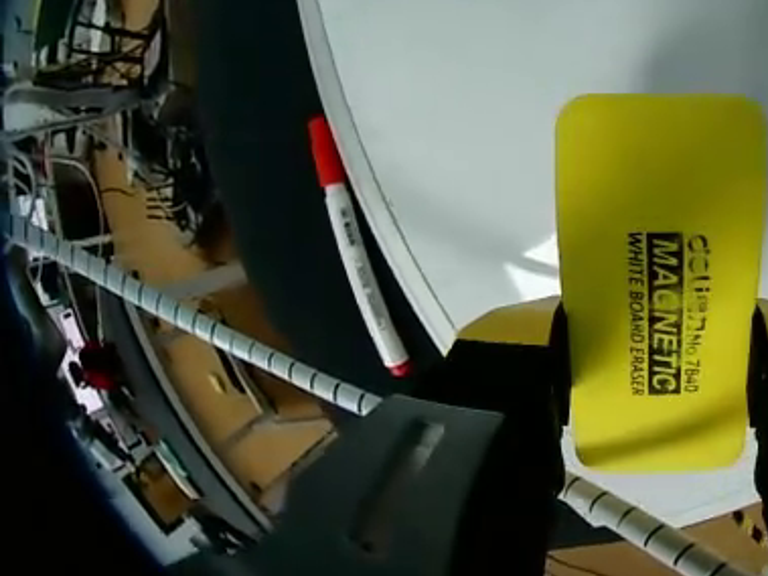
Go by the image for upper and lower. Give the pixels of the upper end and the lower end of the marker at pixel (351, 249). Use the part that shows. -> (319, 116) and (403, 375)
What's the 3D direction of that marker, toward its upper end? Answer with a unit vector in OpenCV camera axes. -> x=-0.33, y=-0.93, z=-0.16
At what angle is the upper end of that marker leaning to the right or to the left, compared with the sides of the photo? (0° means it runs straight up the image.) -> 18° left.
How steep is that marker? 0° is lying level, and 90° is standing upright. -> 1°.
